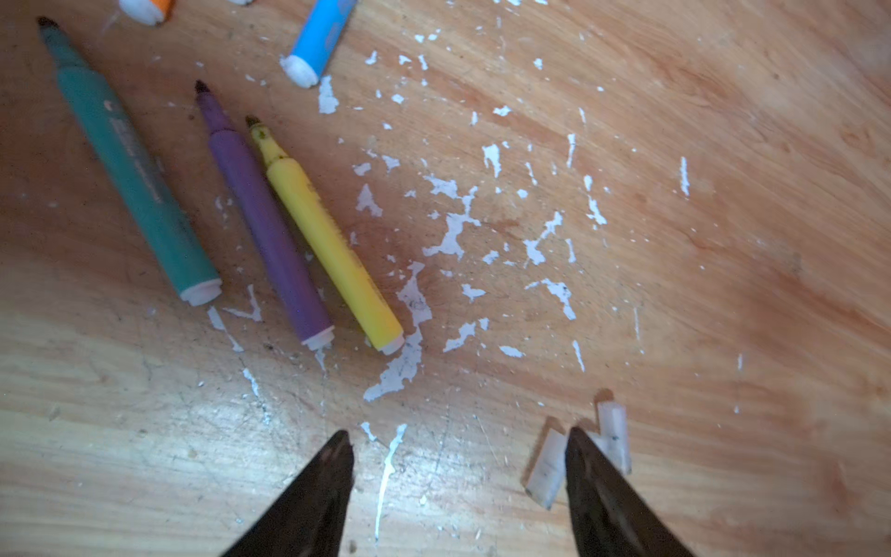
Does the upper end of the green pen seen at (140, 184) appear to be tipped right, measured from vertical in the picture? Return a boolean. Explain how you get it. Ends: upper (51, 17); lower (204, 303)
Result: False
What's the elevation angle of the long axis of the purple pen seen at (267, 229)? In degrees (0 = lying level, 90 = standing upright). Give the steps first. Ends: lower (320, 347); upper (201, 80)
Axis, upper to lower (right, down, forward): x=0.42, y=0.91, z=0.05
Up: x=0.28, y=-0.06, z=-0.96
Result: 1 degree.
